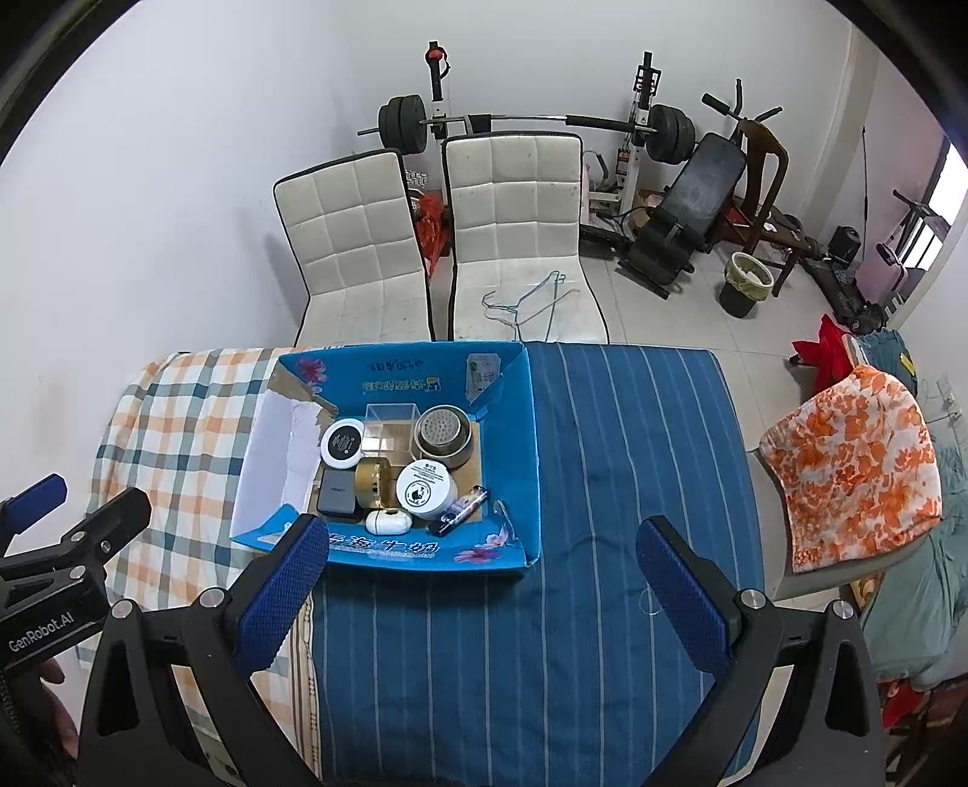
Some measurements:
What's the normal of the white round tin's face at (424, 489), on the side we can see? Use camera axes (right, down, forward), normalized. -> [-0.20, -0.52, -0.83]
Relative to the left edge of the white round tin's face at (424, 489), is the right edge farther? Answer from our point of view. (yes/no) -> no
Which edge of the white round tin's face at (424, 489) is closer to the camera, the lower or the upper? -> lower
